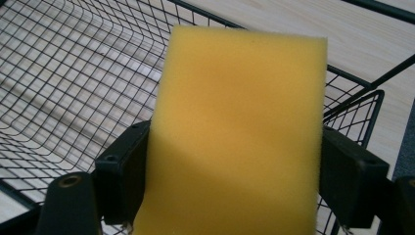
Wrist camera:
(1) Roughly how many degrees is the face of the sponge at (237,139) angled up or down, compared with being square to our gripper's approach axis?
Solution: 25 degrees up
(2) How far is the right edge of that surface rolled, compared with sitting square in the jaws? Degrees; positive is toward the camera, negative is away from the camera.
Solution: 5
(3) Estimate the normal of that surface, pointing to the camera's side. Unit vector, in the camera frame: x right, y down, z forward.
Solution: x=-0.07, y=-0.13, z=-0.99
